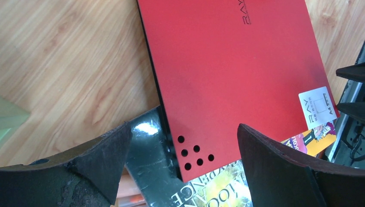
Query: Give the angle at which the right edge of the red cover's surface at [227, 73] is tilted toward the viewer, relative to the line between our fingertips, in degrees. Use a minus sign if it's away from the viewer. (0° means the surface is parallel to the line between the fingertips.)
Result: -20
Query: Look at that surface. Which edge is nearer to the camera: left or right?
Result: The left edge
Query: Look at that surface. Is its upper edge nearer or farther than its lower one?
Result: Farther
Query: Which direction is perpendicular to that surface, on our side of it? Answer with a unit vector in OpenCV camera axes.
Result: x=0.34, y=-0.17, z=-0.92
